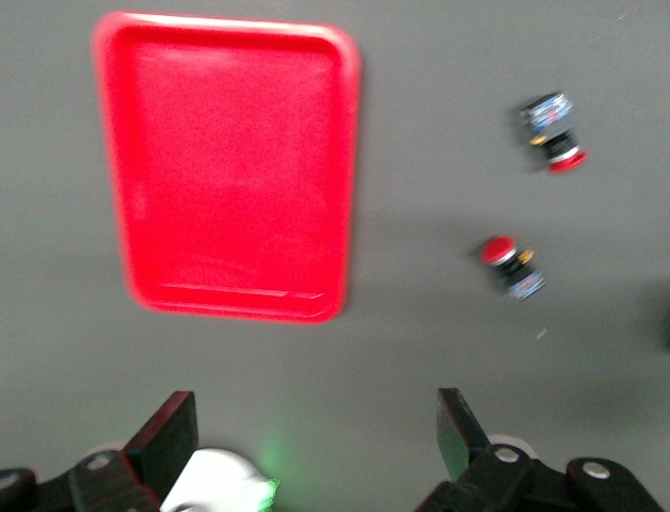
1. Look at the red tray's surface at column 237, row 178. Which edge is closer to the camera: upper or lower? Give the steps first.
Normal (right, down, forward): x=-0.06, y=0.35, z=-0.93
Result: the upper edge
